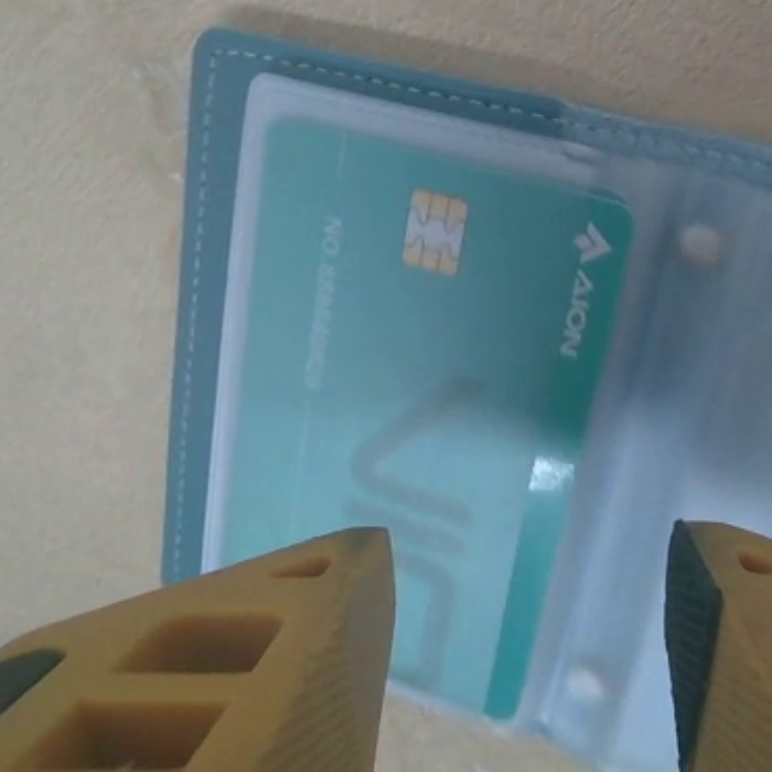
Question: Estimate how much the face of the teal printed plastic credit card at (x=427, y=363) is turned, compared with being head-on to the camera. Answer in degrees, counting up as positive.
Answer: -21

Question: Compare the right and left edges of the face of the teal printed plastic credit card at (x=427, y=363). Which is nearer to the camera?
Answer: the right edge

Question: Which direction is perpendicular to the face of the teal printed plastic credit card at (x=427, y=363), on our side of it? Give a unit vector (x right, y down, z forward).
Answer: (-0.43, 0.35, -0.83)

